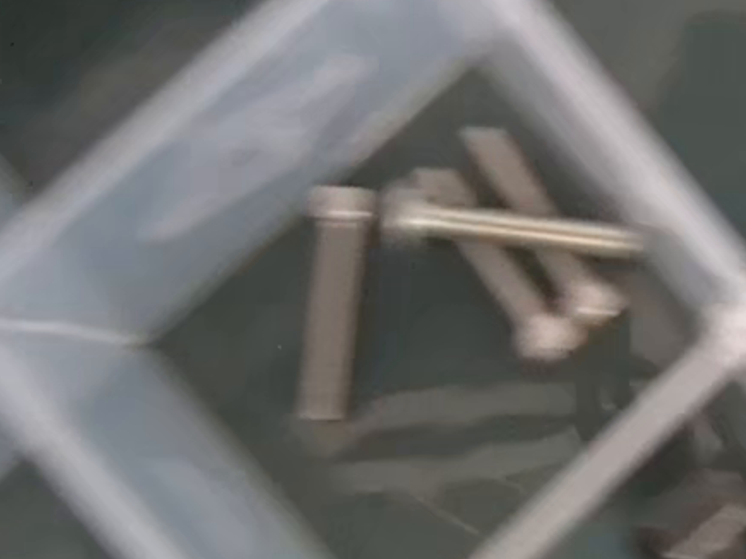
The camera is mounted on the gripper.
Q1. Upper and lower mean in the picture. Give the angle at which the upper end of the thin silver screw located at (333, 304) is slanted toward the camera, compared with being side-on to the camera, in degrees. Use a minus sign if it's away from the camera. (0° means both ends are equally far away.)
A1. -4

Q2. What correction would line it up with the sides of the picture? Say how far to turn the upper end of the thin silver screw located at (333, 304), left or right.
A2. Turn it 6 degrees left.

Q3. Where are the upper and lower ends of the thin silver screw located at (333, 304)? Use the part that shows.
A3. (346, 185) and (320, 422)

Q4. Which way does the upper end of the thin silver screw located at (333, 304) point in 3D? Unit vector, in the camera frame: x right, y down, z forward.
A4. x=0.13, y=-0.99, z=0.10

